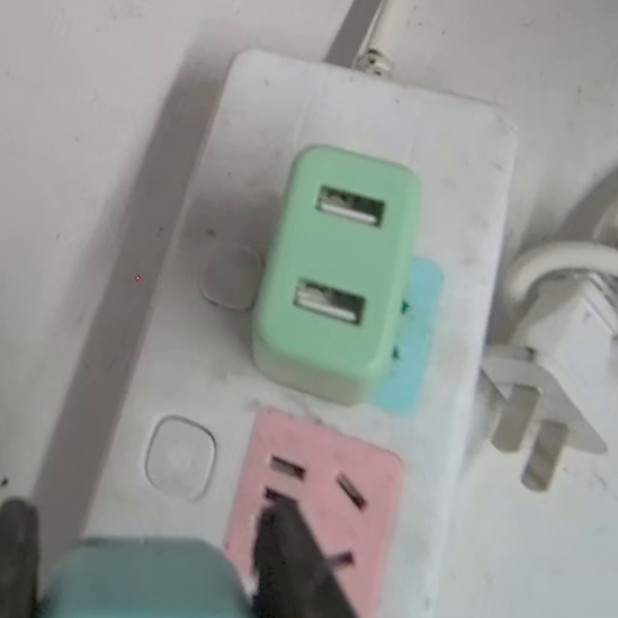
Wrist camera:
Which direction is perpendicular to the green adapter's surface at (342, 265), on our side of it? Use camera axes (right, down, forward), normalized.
x=0.03, y=-0.18, z=-0.98
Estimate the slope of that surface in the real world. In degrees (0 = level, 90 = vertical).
2 deg
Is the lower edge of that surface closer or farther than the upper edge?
Closer
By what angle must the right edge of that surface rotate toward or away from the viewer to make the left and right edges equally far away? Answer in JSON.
{"turn": "toward", "degrees": 4}
